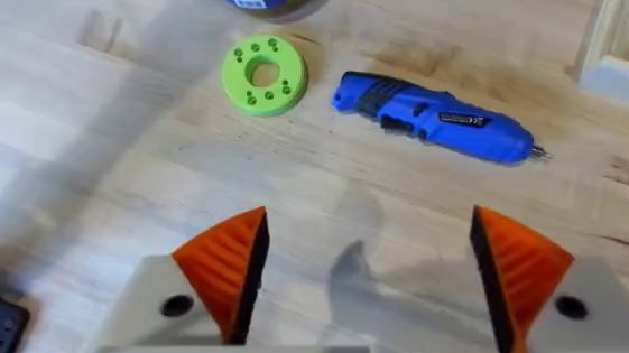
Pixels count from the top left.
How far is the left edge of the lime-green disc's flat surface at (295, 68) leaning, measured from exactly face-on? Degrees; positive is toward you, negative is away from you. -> -12
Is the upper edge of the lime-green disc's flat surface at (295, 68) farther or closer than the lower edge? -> Farther
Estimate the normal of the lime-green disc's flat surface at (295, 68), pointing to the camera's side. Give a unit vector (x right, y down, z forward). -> x=-0.15, y=-0.19, z=-0.97
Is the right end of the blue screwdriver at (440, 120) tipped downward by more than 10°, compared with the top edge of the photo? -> Yes
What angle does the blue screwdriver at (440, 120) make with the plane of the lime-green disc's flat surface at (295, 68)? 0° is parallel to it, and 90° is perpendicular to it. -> 4°
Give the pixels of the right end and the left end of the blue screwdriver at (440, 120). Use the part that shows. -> (549, 158) and (337, 83)
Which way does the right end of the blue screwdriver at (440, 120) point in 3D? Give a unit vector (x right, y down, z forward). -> x=0.89, y=0.36, z=-0.29
